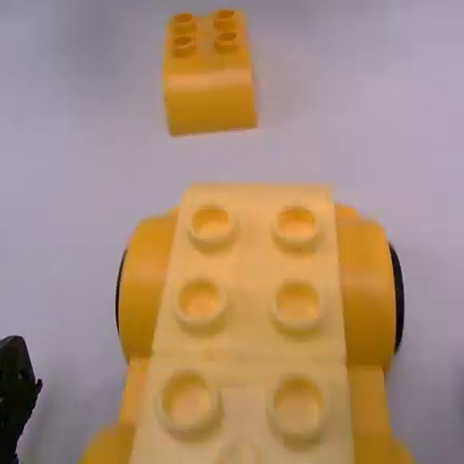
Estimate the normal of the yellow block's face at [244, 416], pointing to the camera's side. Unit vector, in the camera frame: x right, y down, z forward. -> x=-0.09, y=-0.59, z=-0.80
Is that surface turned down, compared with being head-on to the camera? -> no
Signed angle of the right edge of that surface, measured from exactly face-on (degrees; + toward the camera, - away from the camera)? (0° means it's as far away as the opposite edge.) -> 4
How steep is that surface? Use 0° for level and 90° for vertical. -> 1°
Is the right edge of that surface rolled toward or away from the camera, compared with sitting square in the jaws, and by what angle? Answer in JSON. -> {"direction": "toward", "degrees": 3}
